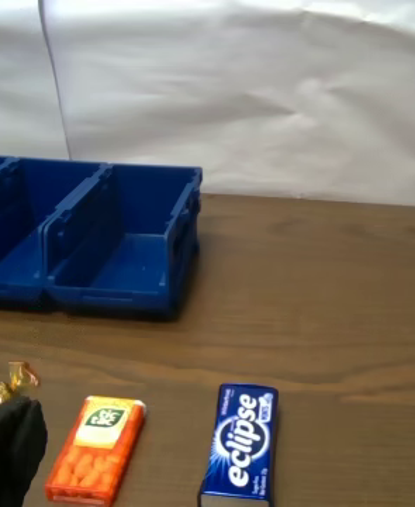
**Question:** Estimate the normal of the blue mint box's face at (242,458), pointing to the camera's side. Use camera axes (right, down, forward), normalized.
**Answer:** [0.08, -0.78, -0.61]

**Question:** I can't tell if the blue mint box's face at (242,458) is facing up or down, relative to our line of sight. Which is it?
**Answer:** Up.

